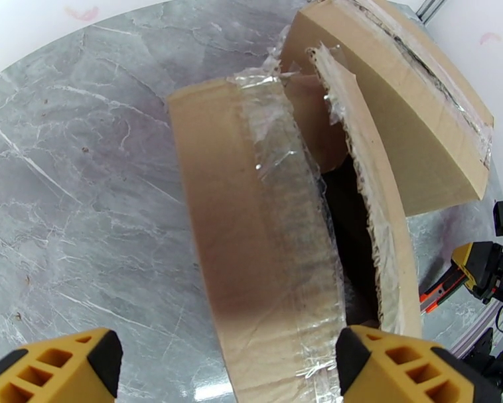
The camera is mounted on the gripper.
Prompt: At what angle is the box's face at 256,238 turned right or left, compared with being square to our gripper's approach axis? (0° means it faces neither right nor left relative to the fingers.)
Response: right by 1 degree

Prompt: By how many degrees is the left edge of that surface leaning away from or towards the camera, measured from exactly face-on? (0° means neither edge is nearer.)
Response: towards the camera by 7 degrees

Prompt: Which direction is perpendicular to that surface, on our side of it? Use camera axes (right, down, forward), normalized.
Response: x=0.10, y=-0.15, z=-0.98

